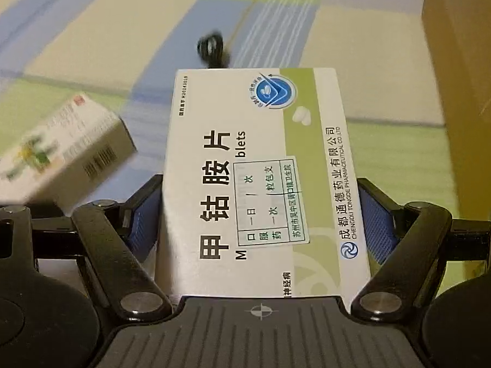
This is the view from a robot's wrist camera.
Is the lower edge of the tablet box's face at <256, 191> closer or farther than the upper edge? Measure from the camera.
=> closer
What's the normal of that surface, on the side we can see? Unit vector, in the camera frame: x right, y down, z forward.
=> (-0.03, -0.45, -0.89)
